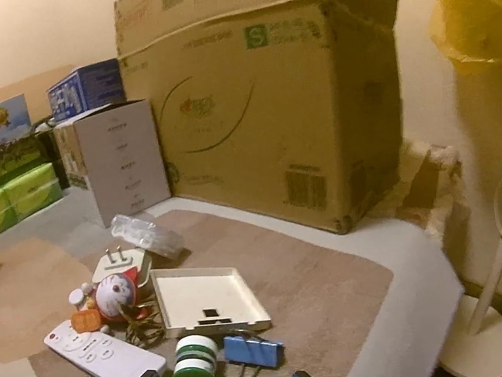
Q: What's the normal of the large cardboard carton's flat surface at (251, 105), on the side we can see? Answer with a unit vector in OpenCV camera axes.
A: (-0.62, 0.34, -0.71)
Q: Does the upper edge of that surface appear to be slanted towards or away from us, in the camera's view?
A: towards
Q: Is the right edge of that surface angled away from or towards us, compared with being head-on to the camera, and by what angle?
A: 39 deg towards
